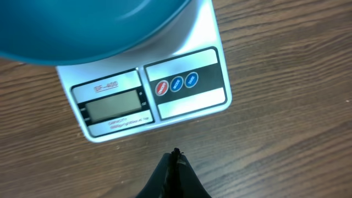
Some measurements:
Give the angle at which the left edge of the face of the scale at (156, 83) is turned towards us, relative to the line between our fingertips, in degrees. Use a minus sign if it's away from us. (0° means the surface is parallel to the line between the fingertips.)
0
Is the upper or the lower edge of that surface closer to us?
The upper edge
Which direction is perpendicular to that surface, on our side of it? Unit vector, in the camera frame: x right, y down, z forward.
x=0.00, y=0.24, z=-0.97
